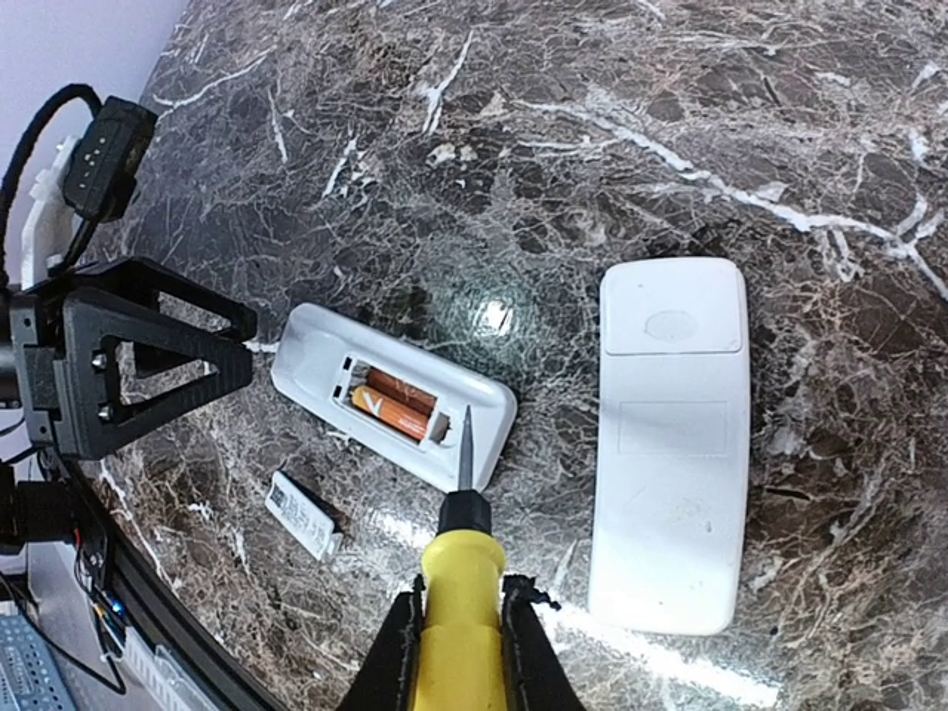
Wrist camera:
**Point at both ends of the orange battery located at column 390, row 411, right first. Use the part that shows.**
column 426, row 431 and column 353, row 391

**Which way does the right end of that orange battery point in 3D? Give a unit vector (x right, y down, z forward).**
(0.82, 0.34, -0.46)

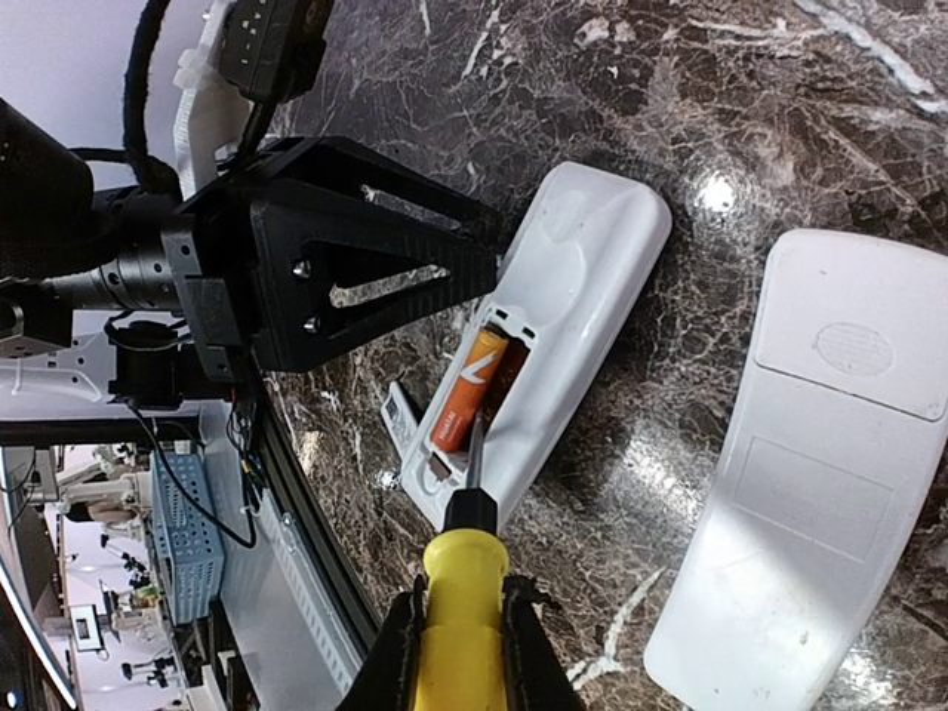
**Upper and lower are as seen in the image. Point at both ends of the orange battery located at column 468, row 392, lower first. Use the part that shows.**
column 440, row 450 and column 495, row 333

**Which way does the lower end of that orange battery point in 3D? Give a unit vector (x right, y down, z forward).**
(-0.41, 0.90, 0.16)

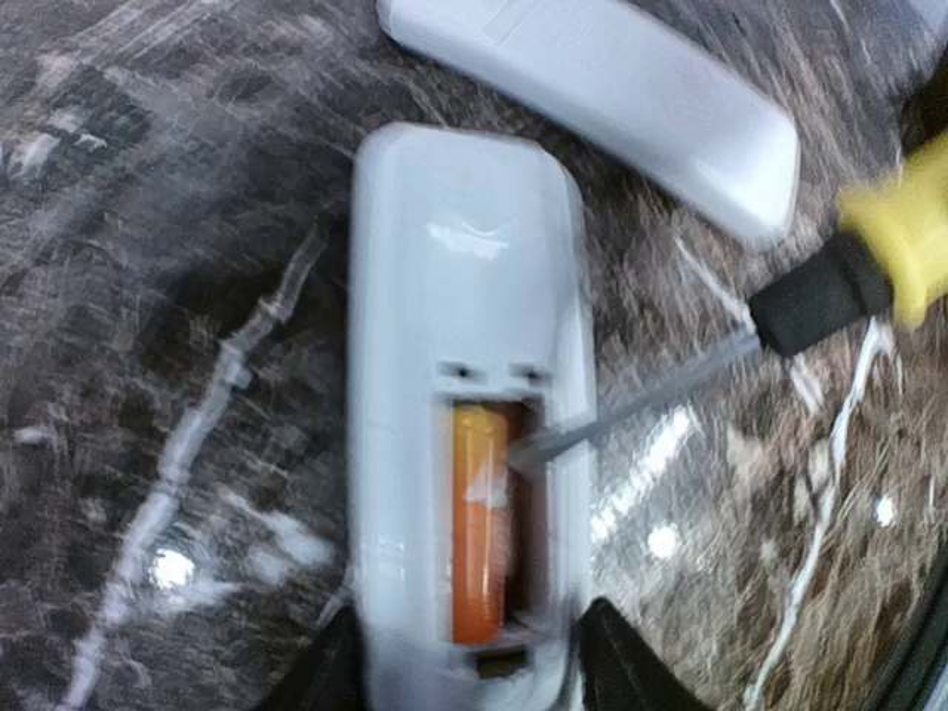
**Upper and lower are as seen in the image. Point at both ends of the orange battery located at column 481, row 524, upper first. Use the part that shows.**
column 482, row 405 and column 479, row 643

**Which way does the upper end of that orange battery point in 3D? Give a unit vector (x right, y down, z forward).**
(0.01, -0.96, 0.26)

